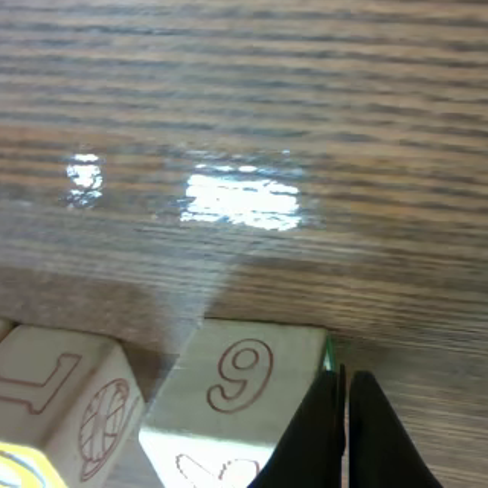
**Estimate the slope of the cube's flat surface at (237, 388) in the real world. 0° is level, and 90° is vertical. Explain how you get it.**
Normal (right, down, forward): (-0.21, -0.77, -0.60)
Up: (-0.32, 0.61, -0.72)
Result: 88°

